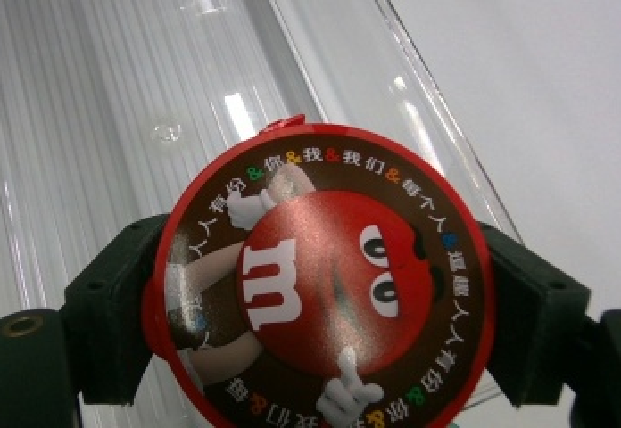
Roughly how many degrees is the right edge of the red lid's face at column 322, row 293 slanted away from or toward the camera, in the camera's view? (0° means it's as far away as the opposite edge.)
Away by 8°
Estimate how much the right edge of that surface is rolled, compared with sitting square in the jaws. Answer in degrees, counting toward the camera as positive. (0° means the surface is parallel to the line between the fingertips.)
0
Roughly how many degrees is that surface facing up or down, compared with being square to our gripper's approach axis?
Up by 25°
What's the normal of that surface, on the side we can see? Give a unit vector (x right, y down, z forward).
[0.11, -0.12, -0.99]
